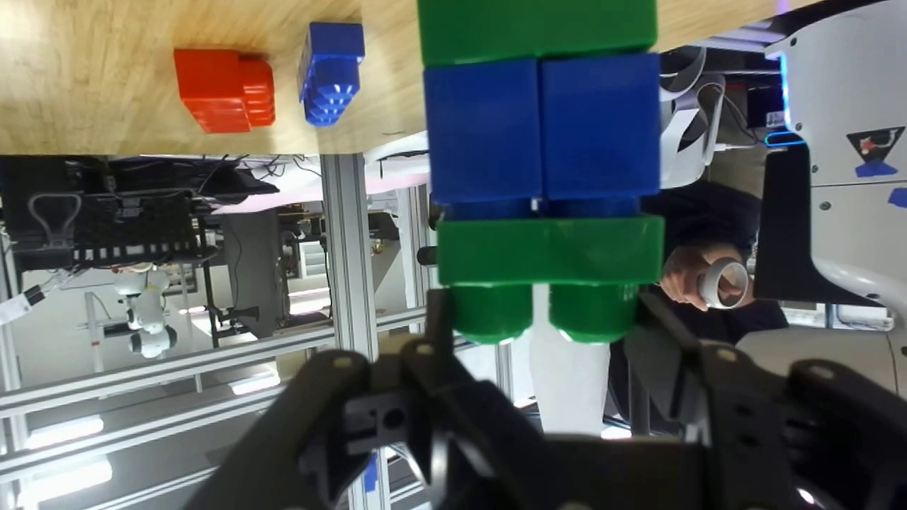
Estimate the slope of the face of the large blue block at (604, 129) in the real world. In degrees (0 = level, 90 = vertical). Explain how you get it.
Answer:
Normal (right, down, forward): (-0.11, 0.12, -0.99)
Up: (0.10, 0.99, 0.09)
Result: 89 deg
